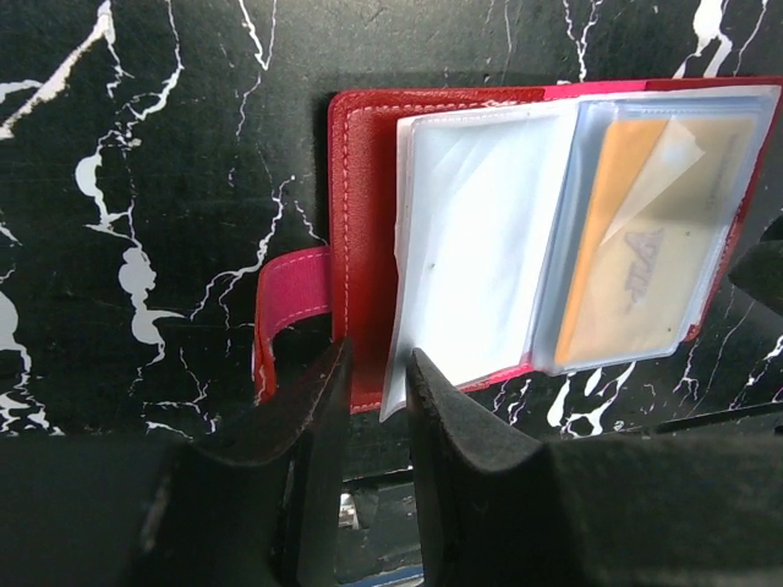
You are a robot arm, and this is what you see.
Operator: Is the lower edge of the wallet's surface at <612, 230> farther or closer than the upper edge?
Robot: Farther
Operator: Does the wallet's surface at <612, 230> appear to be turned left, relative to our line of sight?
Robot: No
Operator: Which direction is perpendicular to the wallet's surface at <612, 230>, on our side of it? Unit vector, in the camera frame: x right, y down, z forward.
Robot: x=0.27, y=0.46, z=-0.85
